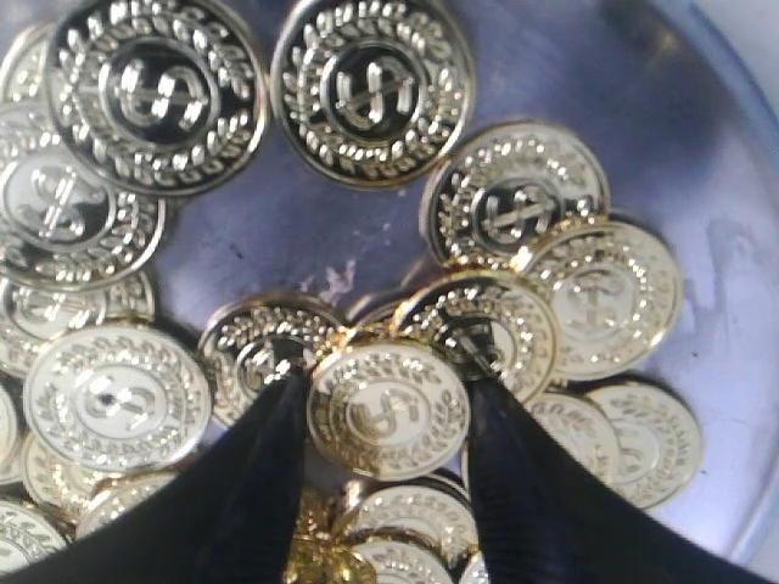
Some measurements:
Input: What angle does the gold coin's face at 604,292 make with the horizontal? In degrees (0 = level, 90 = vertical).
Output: 3 degrees
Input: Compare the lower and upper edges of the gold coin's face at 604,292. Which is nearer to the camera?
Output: the upper edge
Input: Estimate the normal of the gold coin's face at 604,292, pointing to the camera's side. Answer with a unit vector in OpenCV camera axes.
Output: x=0.04, y=0.39, z=-0.92
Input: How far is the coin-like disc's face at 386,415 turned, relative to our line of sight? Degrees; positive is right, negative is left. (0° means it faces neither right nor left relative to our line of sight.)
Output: -1
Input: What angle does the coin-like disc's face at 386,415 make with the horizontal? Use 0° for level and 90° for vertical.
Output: 7 degrees
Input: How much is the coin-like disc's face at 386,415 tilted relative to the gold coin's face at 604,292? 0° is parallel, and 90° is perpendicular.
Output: 6 degrees
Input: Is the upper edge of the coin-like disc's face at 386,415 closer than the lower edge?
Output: yep
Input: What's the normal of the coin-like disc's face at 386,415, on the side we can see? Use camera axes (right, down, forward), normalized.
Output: x=-0.01, y=0.30, z=-0.95
